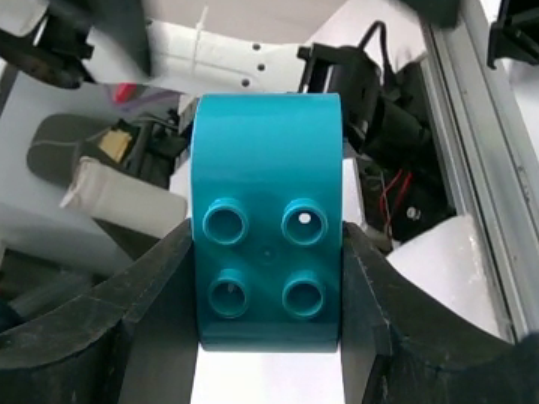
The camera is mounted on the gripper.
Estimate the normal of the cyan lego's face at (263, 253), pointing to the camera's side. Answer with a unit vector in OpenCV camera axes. (-0.06, 0.21, -0.98)
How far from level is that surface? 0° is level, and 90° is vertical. 63°
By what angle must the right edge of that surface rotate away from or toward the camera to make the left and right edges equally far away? Turn it 4° away from the camera
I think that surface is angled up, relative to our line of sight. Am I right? No
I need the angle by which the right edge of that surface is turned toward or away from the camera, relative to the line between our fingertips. 1° toward the camera
